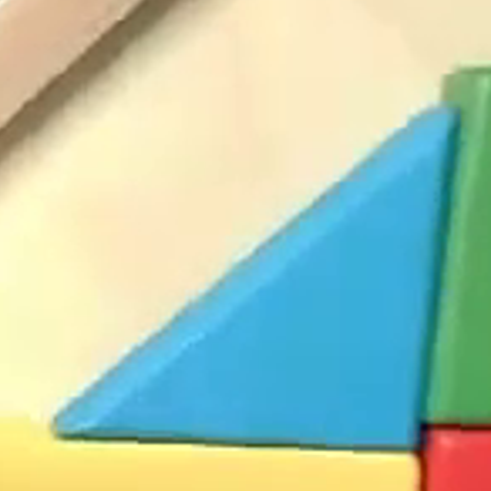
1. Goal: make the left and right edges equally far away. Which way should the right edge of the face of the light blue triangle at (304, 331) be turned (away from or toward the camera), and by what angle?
Turn it toward the camera by 14°.
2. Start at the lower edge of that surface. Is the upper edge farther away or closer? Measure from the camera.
Closer.
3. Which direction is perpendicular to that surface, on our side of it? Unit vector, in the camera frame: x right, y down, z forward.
x=0.21, y=0.10, z=-0.97
